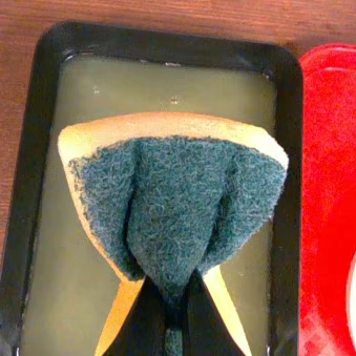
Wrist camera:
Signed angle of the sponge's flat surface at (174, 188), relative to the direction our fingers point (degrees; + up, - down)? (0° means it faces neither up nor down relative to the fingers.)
9
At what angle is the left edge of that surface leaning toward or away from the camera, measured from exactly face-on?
5 degrees toward the camera
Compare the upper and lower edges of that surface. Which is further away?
the lower edge
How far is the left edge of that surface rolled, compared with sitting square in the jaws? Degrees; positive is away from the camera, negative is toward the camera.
-5
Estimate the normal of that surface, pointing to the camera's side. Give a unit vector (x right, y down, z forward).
(0.09, 0.32, -0.94)
